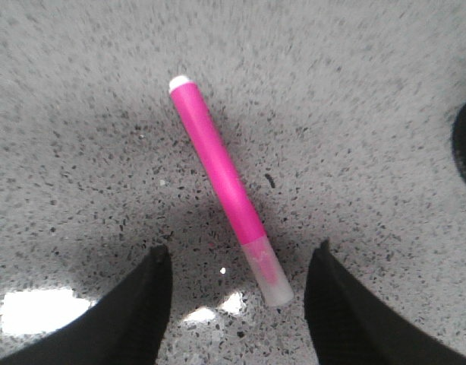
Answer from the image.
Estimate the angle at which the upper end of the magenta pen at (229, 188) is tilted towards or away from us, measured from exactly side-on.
Towards by 1°
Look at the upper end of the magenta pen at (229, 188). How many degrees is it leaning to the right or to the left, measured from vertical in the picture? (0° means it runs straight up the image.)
Left by 25°
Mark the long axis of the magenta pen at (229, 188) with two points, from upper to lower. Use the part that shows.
(176, 77) and (283, 303)
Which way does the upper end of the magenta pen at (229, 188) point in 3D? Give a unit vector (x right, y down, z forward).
(-0.43, -0.90, -0.01)
